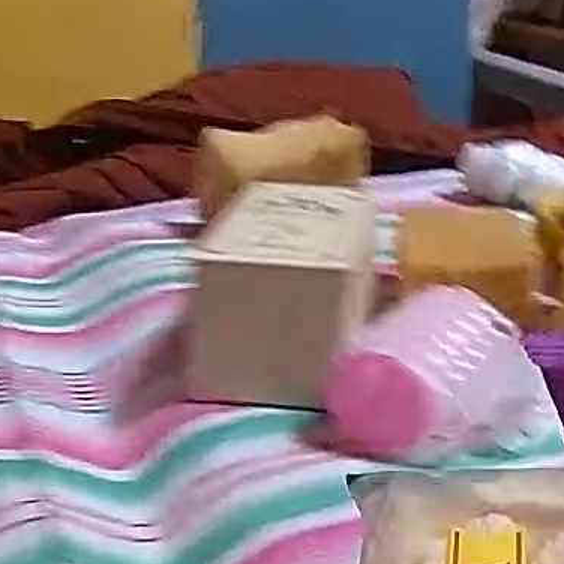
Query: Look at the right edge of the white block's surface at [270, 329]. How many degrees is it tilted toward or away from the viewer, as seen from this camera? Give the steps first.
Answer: Normal (right, down, forward): [-0.18, 0.28, -0.94]
Result: Toward the viewer by 11°.
